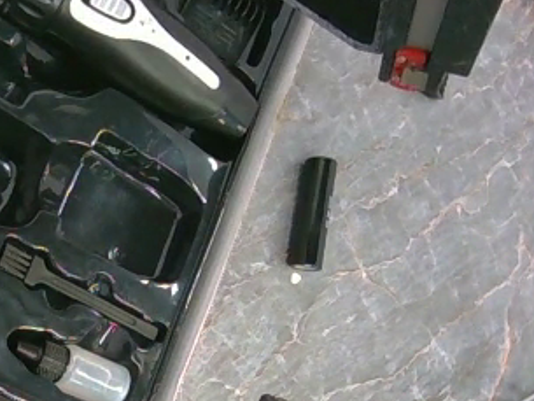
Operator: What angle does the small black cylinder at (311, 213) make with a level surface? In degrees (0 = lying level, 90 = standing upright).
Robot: 0°
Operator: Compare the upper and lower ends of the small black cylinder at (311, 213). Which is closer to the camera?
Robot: lower
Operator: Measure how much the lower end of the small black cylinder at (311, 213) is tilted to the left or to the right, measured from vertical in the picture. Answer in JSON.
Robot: {"direction": "left", "degrees": 9}
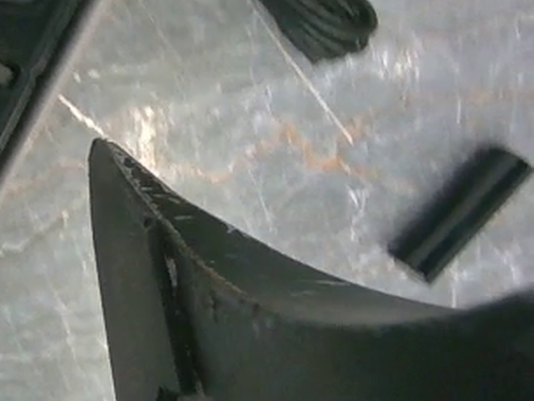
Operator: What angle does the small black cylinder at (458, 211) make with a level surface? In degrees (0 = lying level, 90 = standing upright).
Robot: 0°
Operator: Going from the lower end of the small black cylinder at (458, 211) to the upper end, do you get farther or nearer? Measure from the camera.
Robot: farther
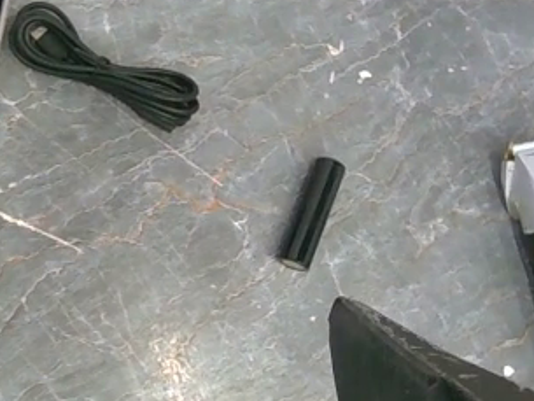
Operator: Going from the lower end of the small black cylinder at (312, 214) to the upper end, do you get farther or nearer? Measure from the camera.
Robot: farther
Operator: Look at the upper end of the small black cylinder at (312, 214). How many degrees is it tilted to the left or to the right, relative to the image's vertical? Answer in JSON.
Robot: {"direction": "right", "degrees": 19}
